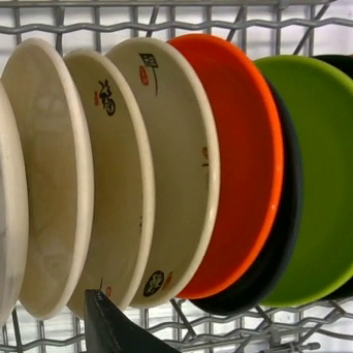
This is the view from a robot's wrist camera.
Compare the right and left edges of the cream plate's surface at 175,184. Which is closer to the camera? the right edge
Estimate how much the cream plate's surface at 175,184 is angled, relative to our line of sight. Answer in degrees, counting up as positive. 1
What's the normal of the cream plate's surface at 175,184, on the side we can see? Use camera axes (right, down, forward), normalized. [-0.76, -0.02, -0.65]
